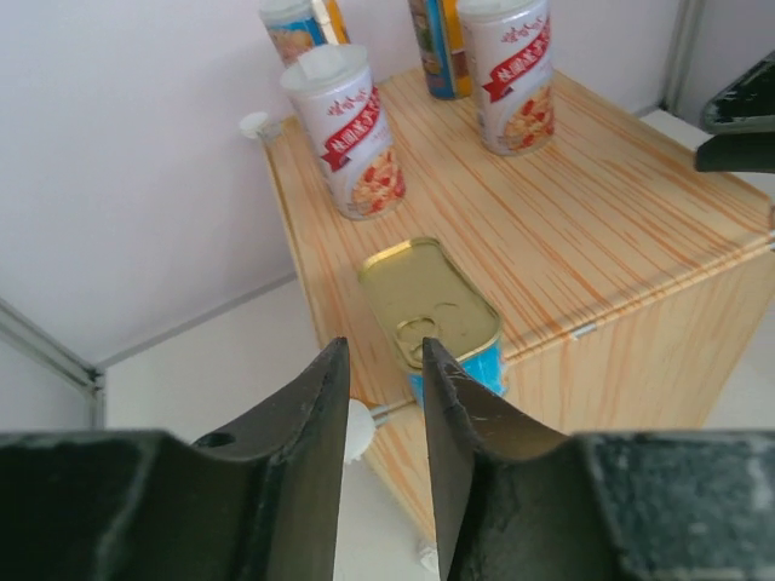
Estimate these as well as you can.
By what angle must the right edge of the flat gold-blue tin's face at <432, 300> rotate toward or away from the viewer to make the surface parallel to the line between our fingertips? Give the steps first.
Normal (right, down, forward): x=-0.29, y=-0.71, z=-0.64
Line between the fingertips: x=1.00, y=-0.01, z=-0.01
Result: turn it away from the viewer by 16°
